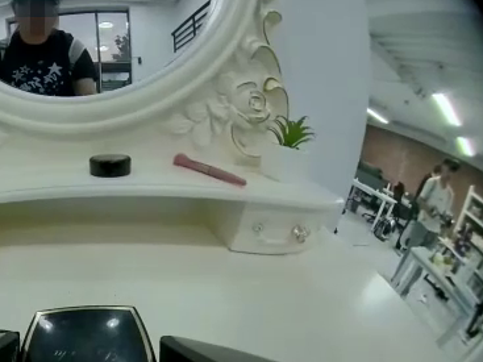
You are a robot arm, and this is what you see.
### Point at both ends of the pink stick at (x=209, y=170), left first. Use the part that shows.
(x=174, y=158) and (x=245, y=184)

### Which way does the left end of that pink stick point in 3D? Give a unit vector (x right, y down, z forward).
x=-0.78, y=-0.32, z=0.55

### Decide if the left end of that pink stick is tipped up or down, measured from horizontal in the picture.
Up

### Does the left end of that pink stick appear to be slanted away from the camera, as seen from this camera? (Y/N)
Y

